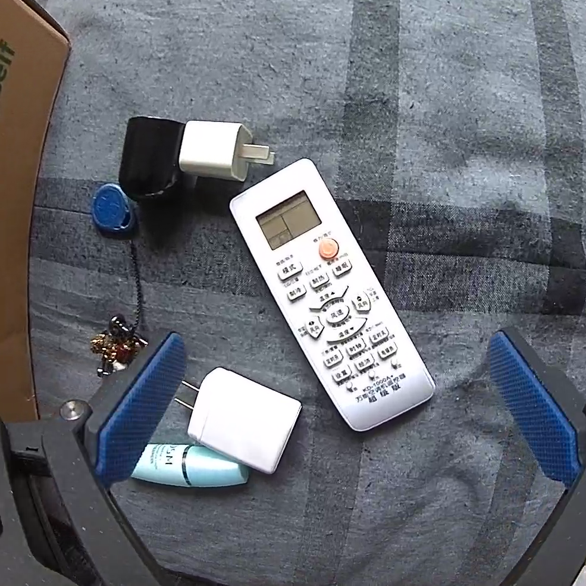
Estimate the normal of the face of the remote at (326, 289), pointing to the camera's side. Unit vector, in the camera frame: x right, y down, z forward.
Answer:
(-0.18, 0.05, -0.98)
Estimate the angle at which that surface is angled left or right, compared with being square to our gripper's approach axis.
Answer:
Left by 3°
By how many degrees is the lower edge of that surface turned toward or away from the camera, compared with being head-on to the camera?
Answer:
Away from the camera by 2°
